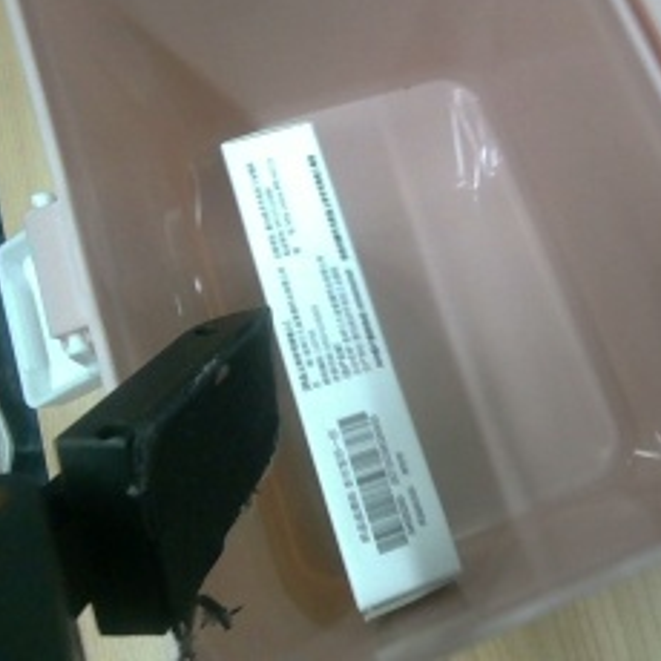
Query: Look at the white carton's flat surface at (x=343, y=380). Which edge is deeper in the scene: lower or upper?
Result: The upper edge
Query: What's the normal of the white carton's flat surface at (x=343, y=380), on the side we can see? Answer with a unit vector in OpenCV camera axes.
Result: x=-0.11, y=-0.24, z=-0.96
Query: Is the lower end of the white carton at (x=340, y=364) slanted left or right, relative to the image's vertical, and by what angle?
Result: 18° right
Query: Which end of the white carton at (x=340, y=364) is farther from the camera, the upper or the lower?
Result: The upper end
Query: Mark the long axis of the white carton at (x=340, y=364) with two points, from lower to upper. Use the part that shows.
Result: (x=419, y=598) and (x=263, y=131)
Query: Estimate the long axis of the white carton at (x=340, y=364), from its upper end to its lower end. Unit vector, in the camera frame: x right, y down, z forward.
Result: x=0.30, y=0.91, z=-0.27
